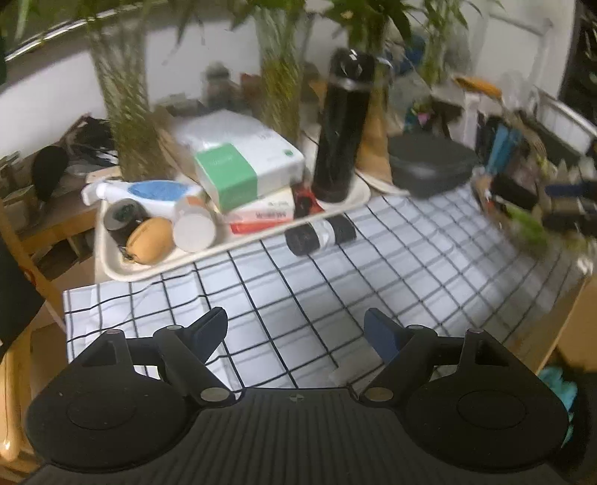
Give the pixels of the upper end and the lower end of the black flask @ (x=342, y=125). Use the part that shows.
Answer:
(x=356, y=50) and (x=328, y=202)
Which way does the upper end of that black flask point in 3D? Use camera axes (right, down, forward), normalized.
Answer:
[0.09, -0.70, -0.71]
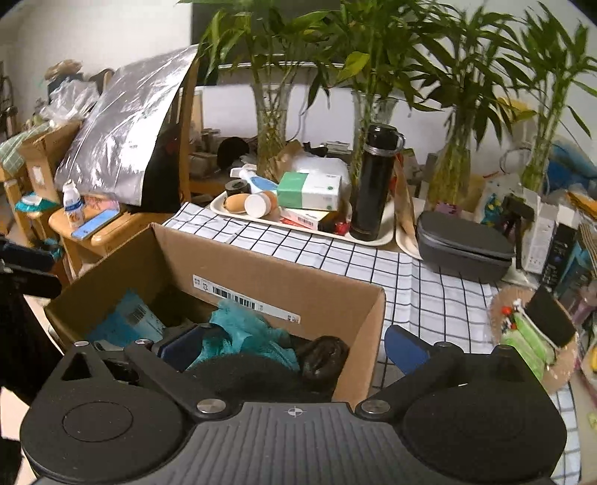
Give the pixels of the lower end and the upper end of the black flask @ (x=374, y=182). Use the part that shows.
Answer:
(x=361, y=240) and (x=386, y=124)
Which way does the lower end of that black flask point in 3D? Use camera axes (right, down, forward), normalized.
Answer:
[-0.08, 0.82, 0.57]
